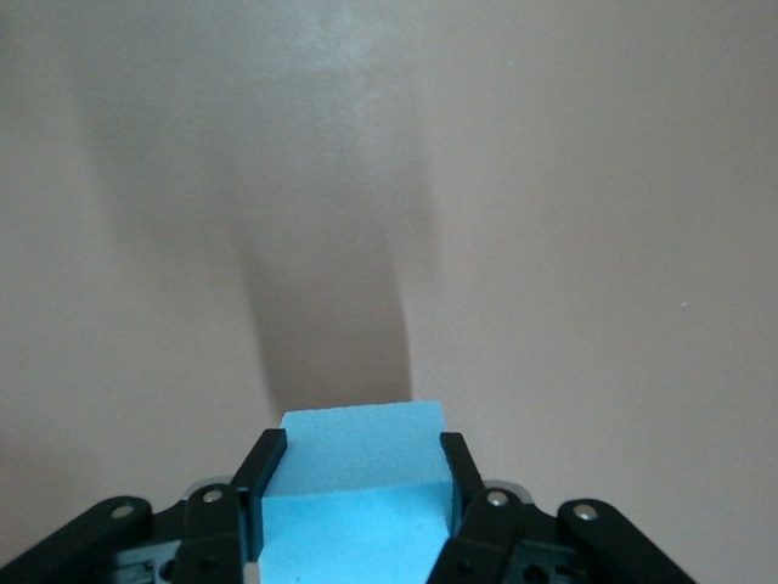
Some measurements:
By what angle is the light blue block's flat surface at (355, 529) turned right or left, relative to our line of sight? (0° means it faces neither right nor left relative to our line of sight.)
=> right by 2°
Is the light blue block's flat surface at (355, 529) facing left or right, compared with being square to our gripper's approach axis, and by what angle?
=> right by 6°
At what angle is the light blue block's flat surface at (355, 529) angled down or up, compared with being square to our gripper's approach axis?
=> down by 5°
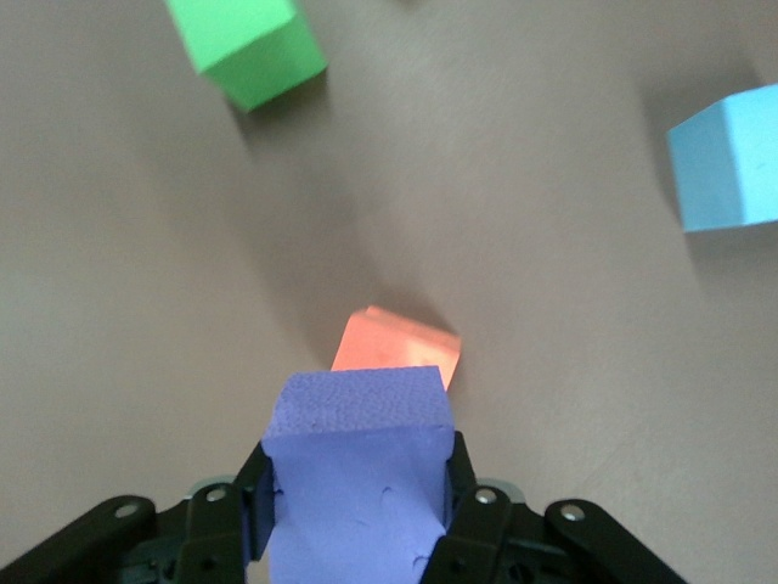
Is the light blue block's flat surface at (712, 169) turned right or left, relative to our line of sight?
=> left
